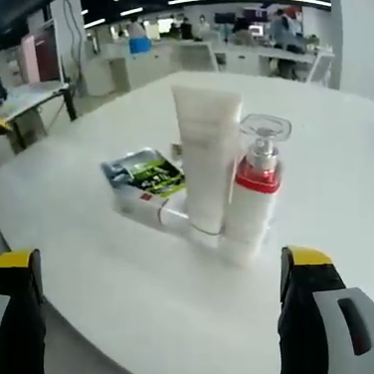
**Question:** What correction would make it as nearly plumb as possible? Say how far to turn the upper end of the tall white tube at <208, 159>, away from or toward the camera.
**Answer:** turn it 3 deg toward the camera

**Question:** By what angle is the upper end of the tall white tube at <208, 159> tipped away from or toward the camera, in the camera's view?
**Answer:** 36 deg toward

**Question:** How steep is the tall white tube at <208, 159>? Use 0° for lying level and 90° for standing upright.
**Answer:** 87 deg

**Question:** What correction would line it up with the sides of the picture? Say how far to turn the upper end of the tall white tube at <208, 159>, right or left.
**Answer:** turn it 1 deg left

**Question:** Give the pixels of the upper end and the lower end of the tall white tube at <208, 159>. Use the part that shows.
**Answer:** <207, 83> and <204, 234>

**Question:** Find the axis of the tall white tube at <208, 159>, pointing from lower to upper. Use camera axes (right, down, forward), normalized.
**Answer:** [-0.03, -0.78, -0.62]

